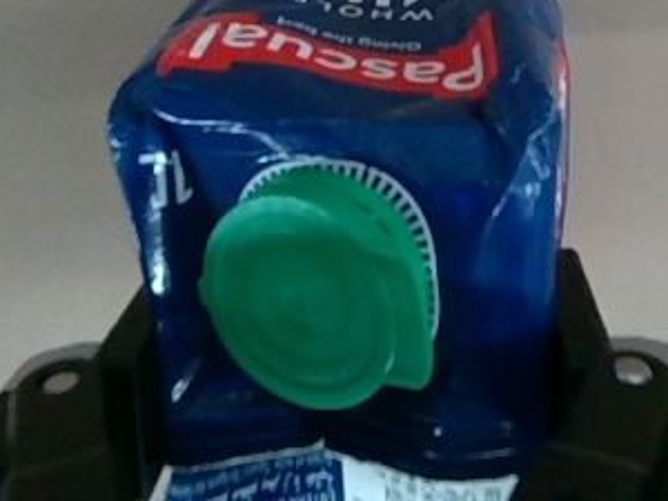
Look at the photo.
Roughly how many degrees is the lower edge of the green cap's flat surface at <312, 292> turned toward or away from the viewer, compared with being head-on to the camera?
Away from the viewer by 36 degrees.
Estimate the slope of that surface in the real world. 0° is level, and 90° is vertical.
12 degrees.
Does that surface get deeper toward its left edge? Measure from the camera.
Yes.
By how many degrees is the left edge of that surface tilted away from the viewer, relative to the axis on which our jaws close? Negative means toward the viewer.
8
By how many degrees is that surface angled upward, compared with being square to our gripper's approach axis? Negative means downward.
-8
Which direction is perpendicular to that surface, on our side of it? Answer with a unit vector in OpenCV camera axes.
[-0.23, 0.54, -0.81]
